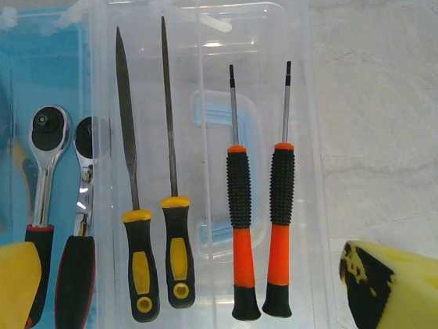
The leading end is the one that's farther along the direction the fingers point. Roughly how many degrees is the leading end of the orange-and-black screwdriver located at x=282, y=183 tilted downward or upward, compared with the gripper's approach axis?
Up by 56 degrees
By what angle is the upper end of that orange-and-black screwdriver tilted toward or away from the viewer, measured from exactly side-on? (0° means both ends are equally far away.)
Away by 2 degrees
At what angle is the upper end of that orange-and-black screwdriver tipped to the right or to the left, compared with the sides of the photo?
Right by 3 degrees
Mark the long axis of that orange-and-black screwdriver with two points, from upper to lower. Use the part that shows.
x=288, y=61 and x=275, y=316
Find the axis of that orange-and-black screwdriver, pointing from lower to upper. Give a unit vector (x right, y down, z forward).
[0.08, -0.99, 0.08]
